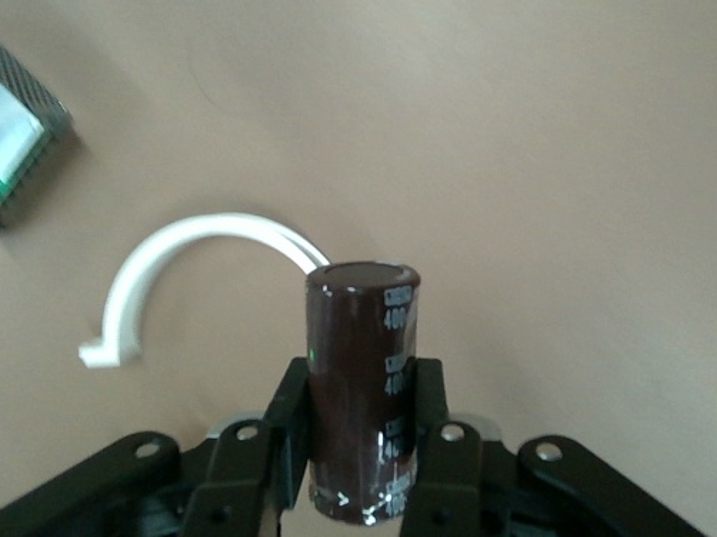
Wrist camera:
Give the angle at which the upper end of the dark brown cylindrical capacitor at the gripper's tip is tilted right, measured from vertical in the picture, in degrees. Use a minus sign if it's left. 0
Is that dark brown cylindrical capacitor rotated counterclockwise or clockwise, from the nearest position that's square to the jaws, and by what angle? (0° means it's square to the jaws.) 1 degree clockwise
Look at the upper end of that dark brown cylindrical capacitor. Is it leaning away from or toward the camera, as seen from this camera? toward
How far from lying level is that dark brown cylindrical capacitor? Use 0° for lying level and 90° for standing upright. 2 degrees
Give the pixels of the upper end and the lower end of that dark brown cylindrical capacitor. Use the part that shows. (360,261) and (361,525)
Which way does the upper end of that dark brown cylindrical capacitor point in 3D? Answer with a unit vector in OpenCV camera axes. (-0.01, -0.97, -0.22)
